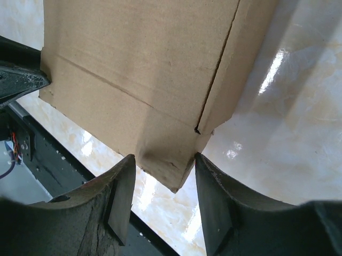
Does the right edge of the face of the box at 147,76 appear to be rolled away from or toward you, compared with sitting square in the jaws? Toward.
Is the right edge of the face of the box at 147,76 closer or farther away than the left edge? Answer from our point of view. Closer.
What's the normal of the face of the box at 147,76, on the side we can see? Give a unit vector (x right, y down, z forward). x=-0.56, y=0.23, z=-0.80
